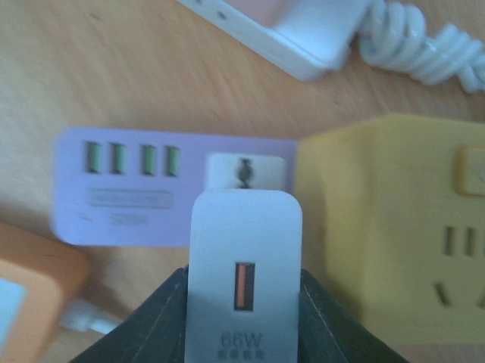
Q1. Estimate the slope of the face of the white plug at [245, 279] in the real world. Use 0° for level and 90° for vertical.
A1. 12 degrees

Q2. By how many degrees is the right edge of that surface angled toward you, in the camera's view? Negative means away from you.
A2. -2

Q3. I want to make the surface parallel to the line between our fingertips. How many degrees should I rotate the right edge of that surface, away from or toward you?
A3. turn it toward me by 2 degrees

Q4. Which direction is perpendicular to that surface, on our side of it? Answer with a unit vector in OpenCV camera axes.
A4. [0.03, -0.09, -1.00]

